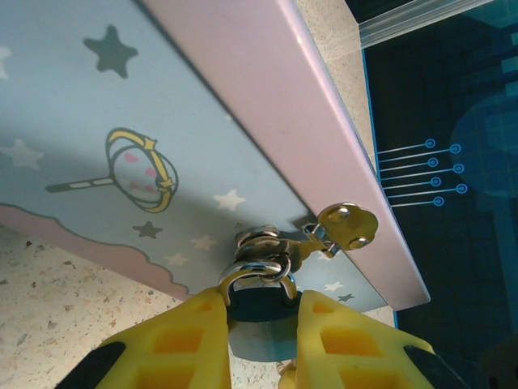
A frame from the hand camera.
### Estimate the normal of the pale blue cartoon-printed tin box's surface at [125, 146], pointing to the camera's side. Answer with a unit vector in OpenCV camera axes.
x=0.05, y=0.72, z=-0.69

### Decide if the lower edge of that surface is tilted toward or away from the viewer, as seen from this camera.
Away

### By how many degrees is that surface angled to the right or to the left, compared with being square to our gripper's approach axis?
4° right

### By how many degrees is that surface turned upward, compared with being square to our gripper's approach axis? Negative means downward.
-19

